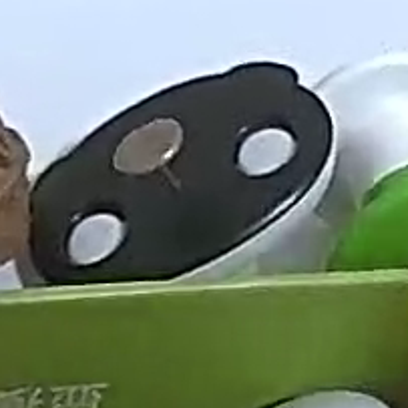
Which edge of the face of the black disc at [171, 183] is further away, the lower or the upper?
the upper edge
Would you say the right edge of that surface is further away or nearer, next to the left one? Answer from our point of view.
nearer
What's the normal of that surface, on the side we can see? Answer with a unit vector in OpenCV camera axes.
x=-0.34, y=-0.65, z=-0.68
